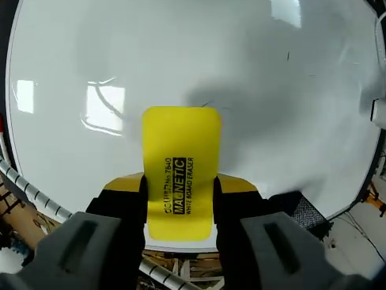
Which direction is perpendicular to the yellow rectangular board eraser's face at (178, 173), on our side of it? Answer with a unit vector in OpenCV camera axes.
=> [0.07, 0.22, -0.97]
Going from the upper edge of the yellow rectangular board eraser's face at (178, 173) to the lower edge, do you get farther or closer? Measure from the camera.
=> Farther
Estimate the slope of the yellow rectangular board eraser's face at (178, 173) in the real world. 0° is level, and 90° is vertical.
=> 9 deg
